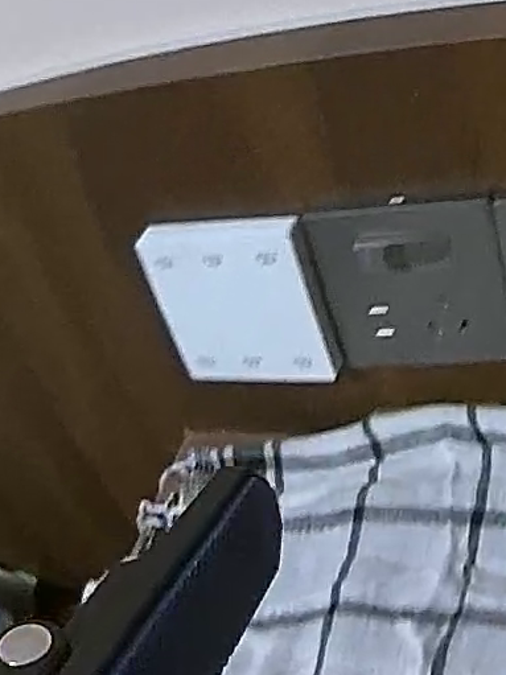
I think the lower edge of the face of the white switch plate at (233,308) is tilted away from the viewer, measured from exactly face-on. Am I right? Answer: yes
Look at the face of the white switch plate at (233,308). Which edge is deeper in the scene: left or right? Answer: the left edge
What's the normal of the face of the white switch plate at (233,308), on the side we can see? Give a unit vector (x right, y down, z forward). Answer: [-0.38, 0.62, -0.68]
